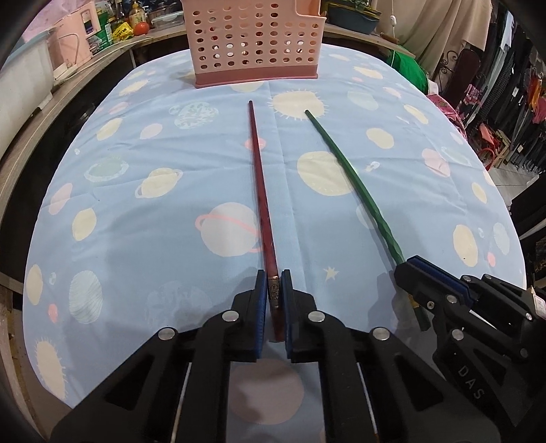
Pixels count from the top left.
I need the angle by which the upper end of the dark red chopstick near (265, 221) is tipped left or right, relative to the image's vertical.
7 degrees left.
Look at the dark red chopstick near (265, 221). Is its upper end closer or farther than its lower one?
Farther.
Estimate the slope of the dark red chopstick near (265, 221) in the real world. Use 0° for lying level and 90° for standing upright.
1 degree.
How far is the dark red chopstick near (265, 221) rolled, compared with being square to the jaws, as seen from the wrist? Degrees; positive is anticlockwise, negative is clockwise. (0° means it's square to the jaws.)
10
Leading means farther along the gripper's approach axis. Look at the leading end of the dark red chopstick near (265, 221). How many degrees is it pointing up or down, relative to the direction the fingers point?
47 degrees up.
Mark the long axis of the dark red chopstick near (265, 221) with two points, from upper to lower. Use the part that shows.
(250, 101) and (281, 341)
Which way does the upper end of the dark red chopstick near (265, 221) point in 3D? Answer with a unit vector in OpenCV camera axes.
[-0.13, -0.88, 0.46]
